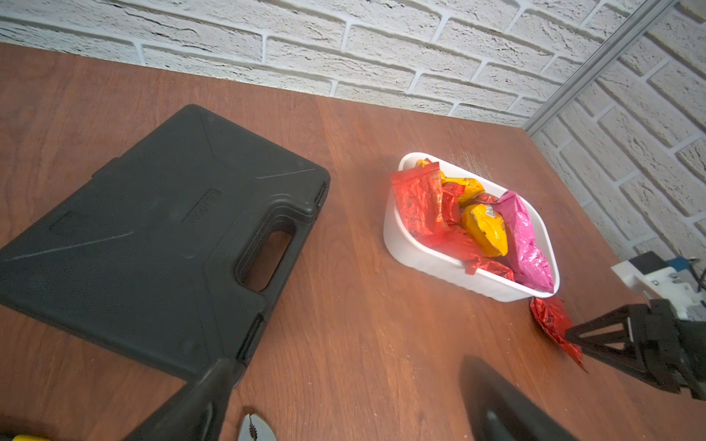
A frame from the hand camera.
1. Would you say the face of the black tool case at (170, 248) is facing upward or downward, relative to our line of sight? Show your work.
Normal (right, down, forward): [0.30, -0.52, -0.80]
Result: upward
